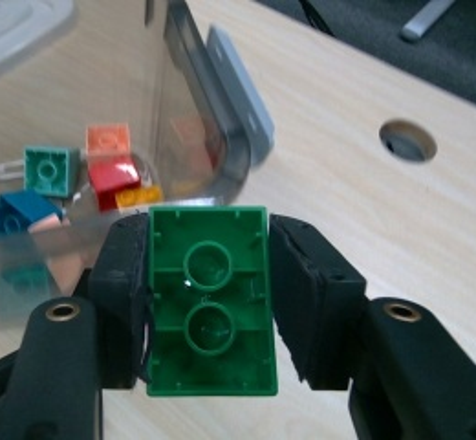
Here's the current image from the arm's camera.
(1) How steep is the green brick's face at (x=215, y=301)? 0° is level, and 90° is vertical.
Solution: 15 deg.
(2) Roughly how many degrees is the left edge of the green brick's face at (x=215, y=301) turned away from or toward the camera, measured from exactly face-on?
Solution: 5 deg toward the camera.
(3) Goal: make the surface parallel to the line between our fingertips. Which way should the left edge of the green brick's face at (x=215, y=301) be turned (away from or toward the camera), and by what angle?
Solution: Turn it 1 deg toward the camera.
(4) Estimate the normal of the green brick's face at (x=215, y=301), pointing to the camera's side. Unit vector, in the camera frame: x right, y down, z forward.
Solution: (0.13, -0.26, -0.96)
